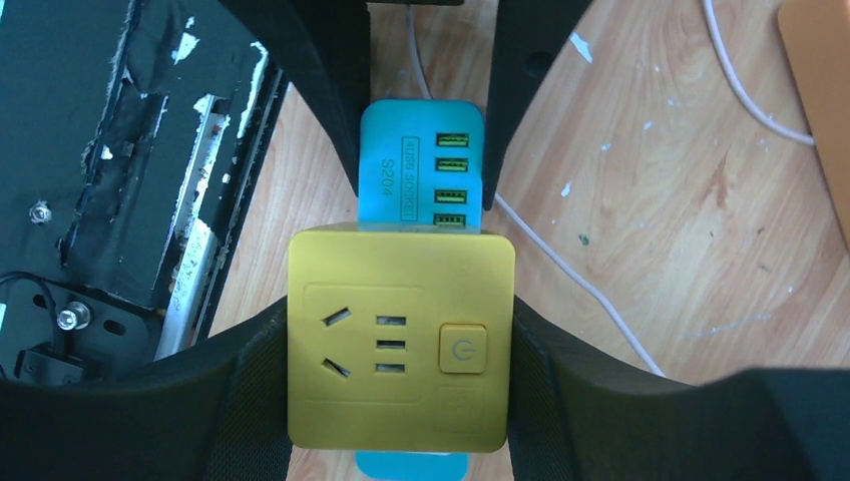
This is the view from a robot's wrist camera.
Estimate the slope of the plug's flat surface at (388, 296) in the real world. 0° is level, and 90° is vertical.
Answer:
8°
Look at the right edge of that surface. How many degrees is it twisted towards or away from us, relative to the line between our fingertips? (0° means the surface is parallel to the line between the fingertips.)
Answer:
0°
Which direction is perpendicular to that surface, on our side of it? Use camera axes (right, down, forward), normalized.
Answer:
(0.01, 0.01, -1.00)
